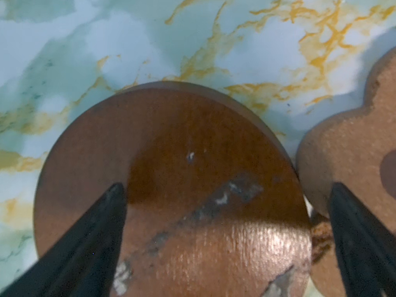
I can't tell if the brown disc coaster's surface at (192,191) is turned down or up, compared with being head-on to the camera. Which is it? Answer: Down.
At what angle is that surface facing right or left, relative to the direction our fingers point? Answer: 5° left.
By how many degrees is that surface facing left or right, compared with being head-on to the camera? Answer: 12° left.
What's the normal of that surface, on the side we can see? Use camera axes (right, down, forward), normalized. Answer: x=-0.16, y=0.40, z=-0.90
